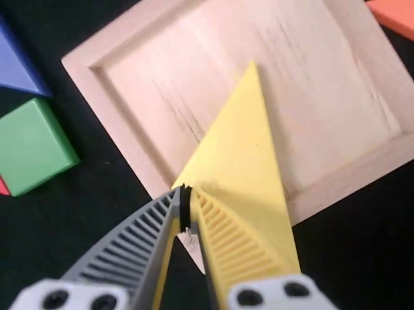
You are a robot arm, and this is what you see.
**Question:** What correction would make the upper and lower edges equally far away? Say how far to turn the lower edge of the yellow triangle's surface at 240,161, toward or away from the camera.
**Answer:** turn it away from the camera by 1°

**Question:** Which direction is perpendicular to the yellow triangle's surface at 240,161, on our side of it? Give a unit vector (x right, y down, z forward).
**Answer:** (-0.16, -0.04, -0.99)

